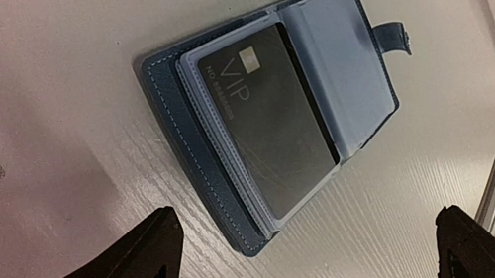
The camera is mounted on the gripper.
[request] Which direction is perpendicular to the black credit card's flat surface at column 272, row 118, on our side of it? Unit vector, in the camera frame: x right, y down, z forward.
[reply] (0.59, 0.01, -0.81)
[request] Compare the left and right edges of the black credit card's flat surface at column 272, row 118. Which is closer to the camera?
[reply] Left
